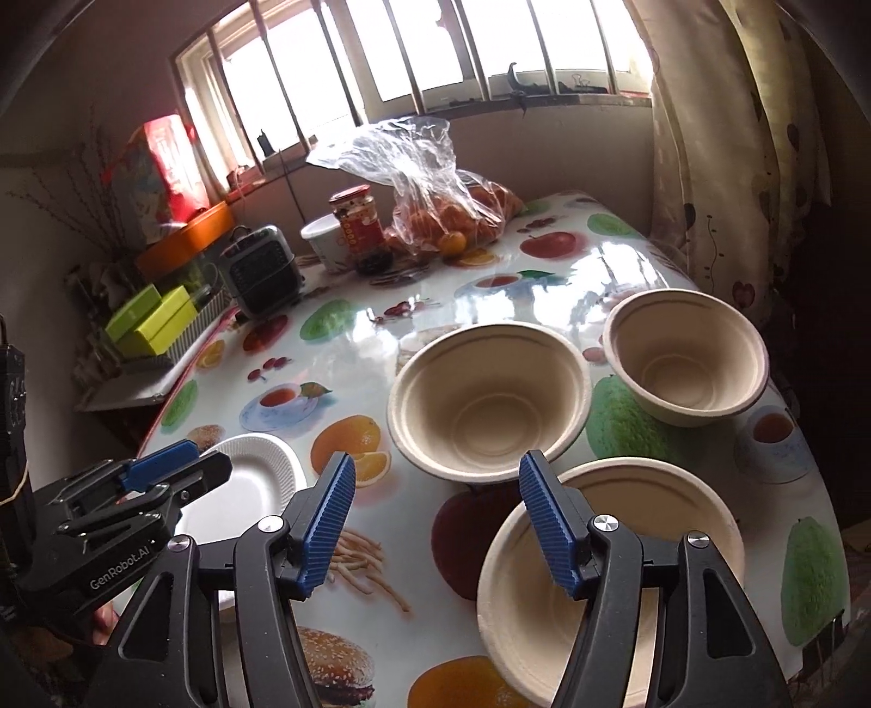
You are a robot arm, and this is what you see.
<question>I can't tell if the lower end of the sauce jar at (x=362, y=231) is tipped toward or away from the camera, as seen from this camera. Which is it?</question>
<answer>away from the camera</answer>
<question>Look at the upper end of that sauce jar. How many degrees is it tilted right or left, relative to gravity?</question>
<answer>0°</answer>
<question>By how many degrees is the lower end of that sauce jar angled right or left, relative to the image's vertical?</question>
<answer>21° right</answer>
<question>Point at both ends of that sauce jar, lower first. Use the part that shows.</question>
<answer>(x=379, y=273) and (x=346, y=189)</answer>
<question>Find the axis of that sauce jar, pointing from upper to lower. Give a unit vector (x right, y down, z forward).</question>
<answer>[0.25, 0.74, 0.62]</answer>
